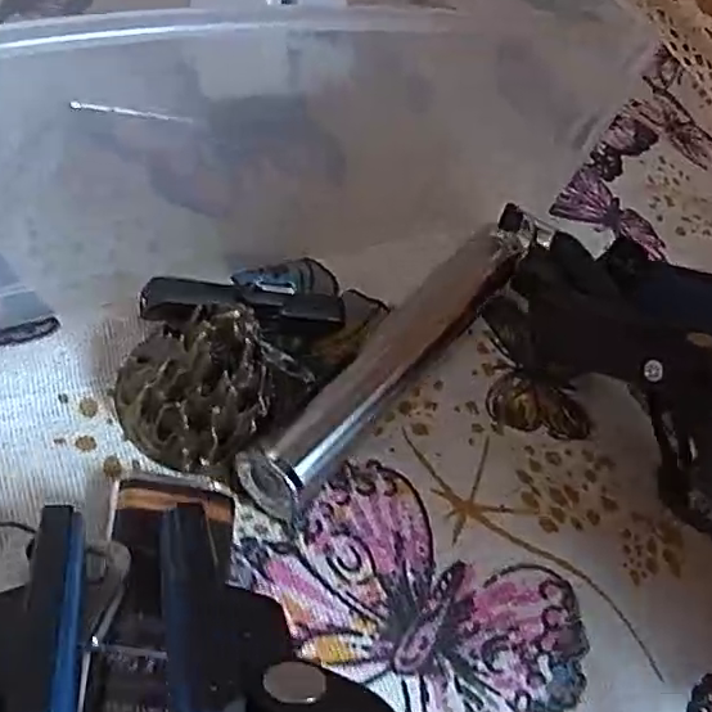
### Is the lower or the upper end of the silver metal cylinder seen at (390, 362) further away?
the upper end

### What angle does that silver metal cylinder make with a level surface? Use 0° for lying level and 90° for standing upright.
6 deg

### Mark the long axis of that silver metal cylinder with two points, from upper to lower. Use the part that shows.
(519, 216) and (254, 501)

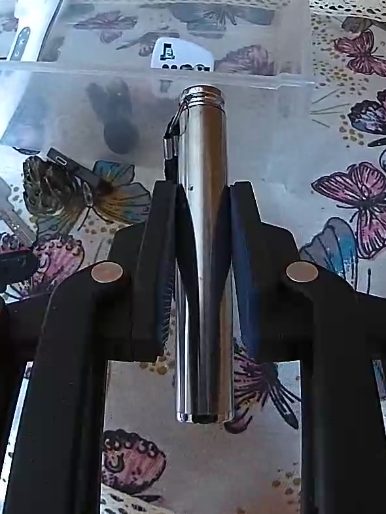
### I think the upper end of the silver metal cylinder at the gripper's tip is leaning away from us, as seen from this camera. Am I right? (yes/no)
yes

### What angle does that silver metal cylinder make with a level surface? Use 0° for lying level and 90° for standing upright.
13 deg

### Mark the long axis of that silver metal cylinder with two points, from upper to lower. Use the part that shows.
(199, 85) and (205, 423)

